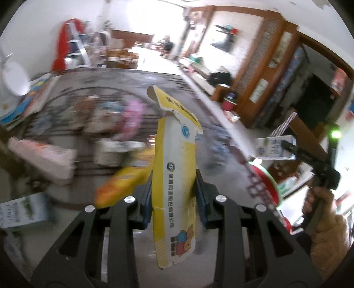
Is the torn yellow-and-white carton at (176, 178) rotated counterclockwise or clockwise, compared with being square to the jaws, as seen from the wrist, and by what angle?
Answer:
Clockwise by 1°
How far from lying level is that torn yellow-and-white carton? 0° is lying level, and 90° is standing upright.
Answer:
28°
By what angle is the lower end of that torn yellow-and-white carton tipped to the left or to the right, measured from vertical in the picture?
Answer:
To the left by 1°
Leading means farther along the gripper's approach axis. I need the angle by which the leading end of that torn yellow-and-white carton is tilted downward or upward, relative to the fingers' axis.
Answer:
Upward by 58°
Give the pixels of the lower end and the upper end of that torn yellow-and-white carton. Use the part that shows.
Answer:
(174, 269) and (177, 85)
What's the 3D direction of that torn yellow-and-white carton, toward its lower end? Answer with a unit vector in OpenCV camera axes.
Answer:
x=-0.01, y=0.97, z=-0.26
